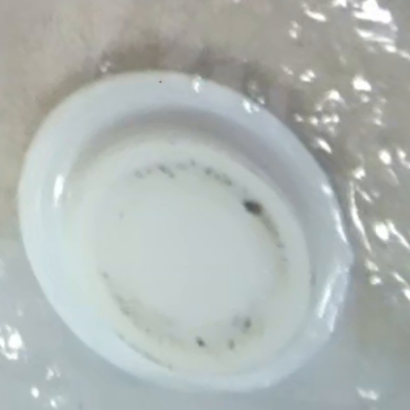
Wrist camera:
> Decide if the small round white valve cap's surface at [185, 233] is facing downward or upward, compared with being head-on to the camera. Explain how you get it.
Normal (right, down, forward): [0.19, 0.36, -0.91]
Result: Downward
